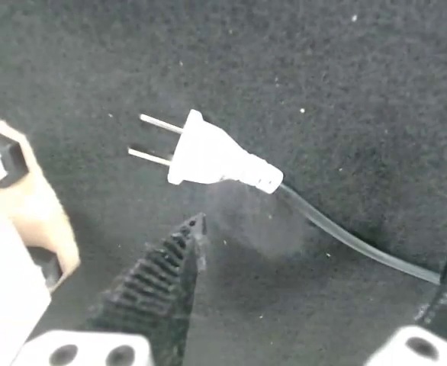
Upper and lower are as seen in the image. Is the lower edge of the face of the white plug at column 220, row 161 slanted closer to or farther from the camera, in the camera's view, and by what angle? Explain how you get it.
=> Normal (right, down, forward): x=-0.03, y=0.46, z=-0.89
Result: 24° farther.
